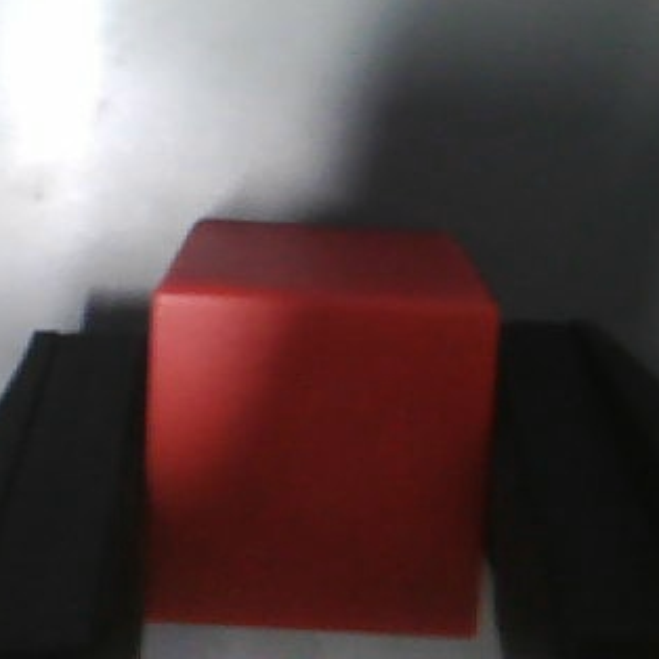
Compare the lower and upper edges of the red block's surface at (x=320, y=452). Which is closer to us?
upper
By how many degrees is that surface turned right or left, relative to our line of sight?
2° right
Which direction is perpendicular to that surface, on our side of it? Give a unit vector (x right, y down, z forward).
[0.04, 0.25, -0.97]
